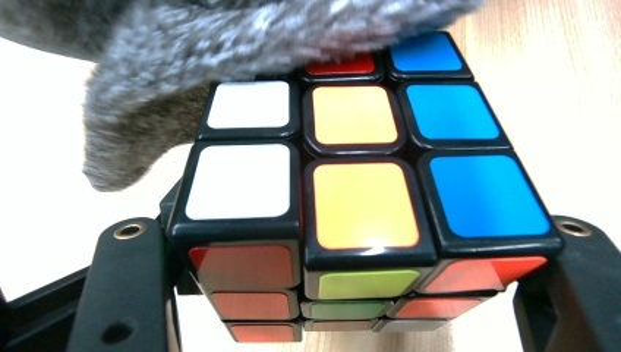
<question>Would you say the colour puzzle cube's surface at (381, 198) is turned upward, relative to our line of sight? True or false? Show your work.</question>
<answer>Normal (right, down, forward): [0.00, -0.55, -0.84]
Result: True.</answer>
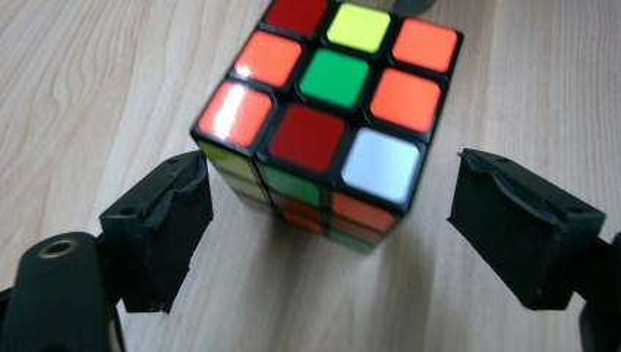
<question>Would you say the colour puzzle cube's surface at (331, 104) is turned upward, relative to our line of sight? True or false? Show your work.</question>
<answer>Normal (right, down, forward): [-0.03, -0.35, -0.93]
Result: True.</answer>
